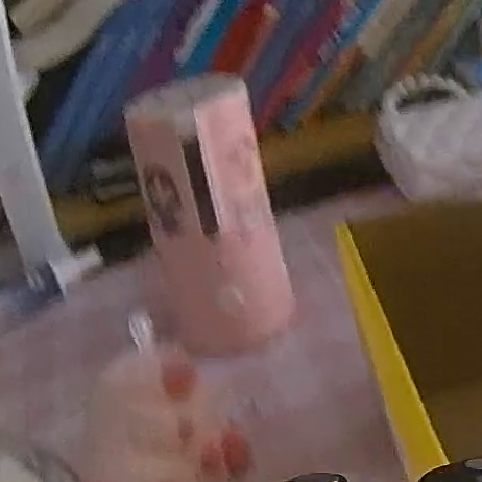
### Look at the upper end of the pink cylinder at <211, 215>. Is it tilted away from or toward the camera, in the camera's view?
Toward the camera.

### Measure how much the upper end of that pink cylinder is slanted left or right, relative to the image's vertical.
Left by 14 degrees.

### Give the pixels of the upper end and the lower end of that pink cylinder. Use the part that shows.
<184, 80> and <249, 349>

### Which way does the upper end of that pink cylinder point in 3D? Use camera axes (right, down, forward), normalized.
[-0.23, -0.88, -0.41]

